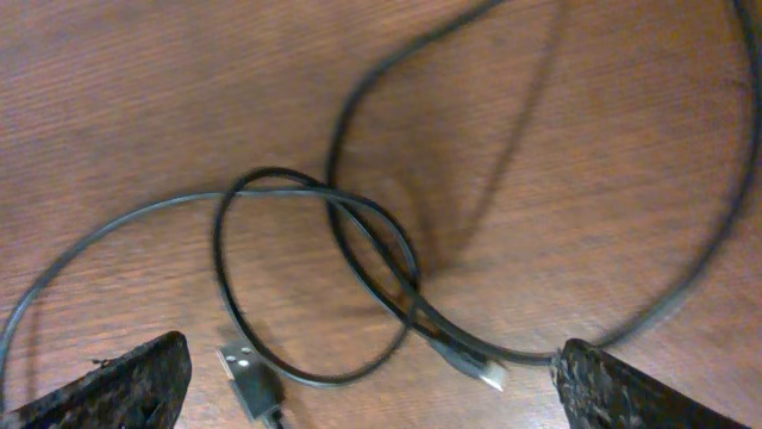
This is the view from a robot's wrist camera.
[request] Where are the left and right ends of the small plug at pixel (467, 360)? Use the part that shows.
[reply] (430, 340) and (506, 381)
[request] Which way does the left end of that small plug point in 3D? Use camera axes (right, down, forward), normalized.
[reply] (-0.89, -0.46, 0.07)
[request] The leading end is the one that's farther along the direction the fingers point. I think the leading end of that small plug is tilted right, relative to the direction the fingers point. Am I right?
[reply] no
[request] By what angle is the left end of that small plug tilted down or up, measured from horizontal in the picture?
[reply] 28 degrees up
